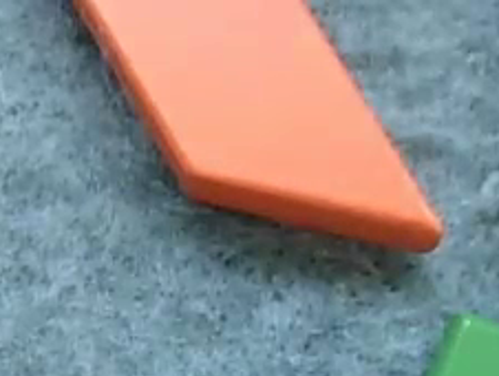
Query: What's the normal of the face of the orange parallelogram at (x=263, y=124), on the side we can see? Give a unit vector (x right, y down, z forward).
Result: x=0.03, y=-0.40, z=-0.92
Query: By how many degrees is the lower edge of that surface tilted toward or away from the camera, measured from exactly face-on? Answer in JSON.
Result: {"direction": "toward", "degrees": 27}
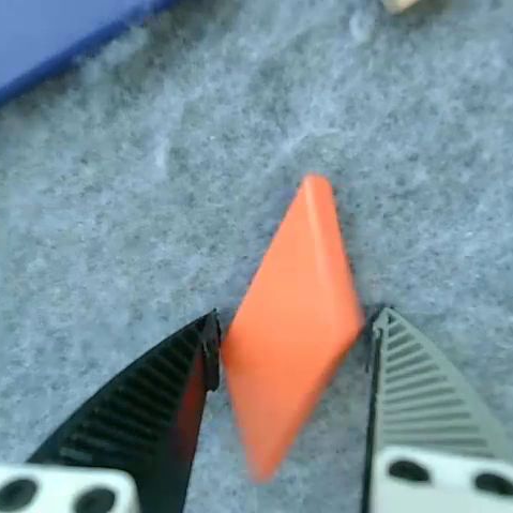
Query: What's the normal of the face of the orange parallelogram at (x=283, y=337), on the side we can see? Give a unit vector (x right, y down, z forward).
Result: x=-0.59, y=0.11, z=-0.80
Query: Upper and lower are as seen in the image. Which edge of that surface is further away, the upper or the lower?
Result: Lower
